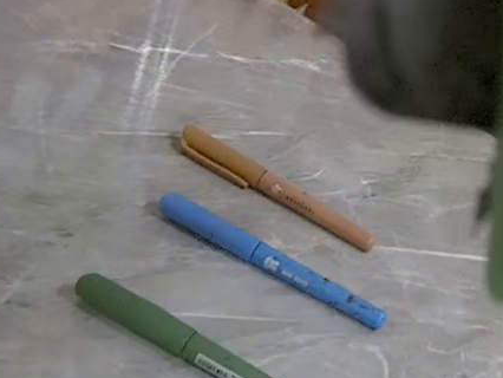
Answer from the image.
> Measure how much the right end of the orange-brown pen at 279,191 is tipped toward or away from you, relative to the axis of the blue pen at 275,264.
1 degree toward me
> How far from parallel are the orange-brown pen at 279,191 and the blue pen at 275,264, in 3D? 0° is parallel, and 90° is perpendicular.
1 degree
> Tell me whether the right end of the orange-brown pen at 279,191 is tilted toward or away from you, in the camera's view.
toward me
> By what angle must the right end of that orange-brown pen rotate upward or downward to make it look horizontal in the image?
turn it 29 degrees upward
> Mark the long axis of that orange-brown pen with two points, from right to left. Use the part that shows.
373,244 and 179,134
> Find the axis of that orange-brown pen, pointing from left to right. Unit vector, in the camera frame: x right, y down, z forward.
x=0.84, y=0.48, z=-0.26
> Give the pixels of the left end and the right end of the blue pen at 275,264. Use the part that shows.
160,200 and 383,323
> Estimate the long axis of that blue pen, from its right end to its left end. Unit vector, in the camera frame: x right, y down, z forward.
x=-0.84, y=-0.48, z=0.24
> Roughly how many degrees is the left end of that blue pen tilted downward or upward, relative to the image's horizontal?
29 degrees upward
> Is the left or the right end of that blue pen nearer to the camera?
the right end
